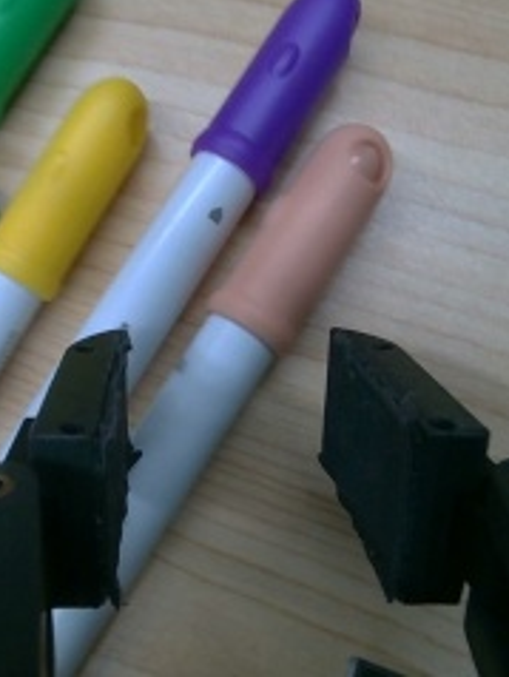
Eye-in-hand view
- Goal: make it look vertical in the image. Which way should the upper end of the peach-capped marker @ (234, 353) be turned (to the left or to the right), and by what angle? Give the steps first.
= Ends: upper (367, 127); lower (104, 574)
Result: turn it 30 degrees left
